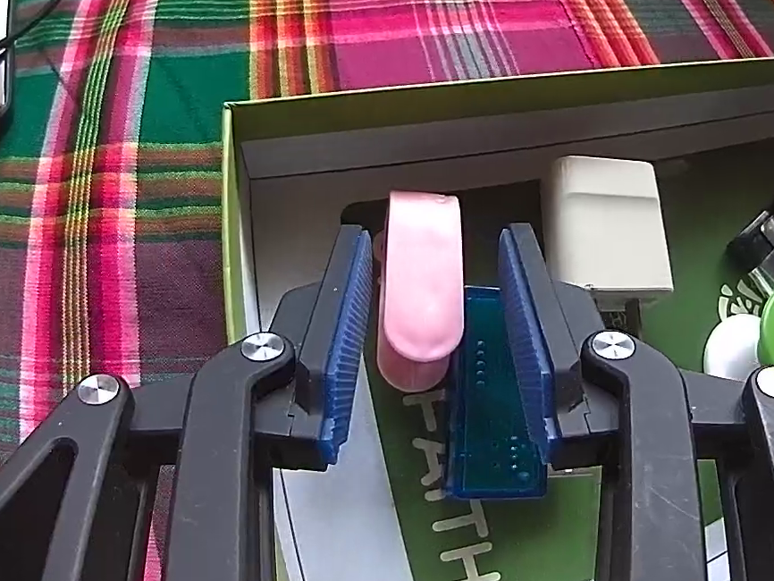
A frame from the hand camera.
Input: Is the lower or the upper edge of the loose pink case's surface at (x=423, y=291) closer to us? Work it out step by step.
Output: Normal (right, down, forward): (0.11, -0.38, -0.92)
Result: lower
